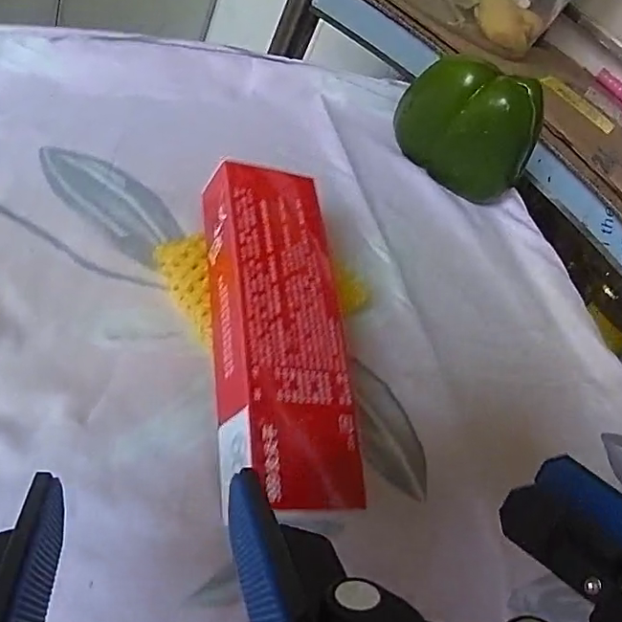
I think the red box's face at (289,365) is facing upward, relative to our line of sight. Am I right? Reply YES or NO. YES
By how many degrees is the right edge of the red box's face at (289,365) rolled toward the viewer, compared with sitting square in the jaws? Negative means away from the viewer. -12
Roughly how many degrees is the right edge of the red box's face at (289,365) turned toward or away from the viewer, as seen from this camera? away from the viewer by 27°
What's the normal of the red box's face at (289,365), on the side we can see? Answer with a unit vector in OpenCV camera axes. [0.44, -0.48, -0.76]
